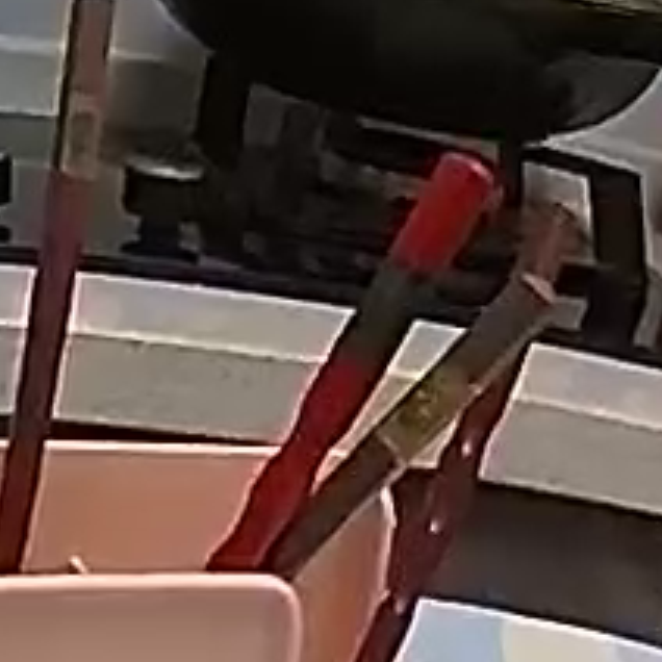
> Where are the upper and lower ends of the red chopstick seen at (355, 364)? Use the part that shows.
(477, 152) and (225, 575)
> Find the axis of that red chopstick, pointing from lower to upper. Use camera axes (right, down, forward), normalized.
(0.53, -0.84, -0.08)
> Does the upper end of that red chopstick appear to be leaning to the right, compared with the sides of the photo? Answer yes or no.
Yes
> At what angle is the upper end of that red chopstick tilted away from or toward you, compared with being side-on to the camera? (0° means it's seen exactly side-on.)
5 deg toward me
